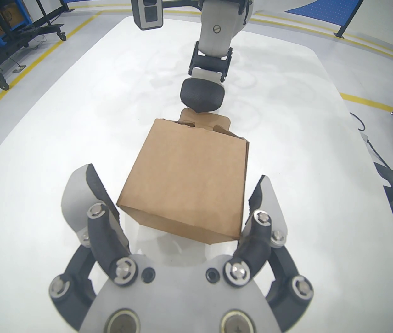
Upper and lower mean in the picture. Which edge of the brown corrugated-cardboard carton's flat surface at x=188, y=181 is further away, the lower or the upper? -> upper
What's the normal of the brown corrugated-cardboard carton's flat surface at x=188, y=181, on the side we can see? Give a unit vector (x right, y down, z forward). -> [0.15, -0.48, -0.86]
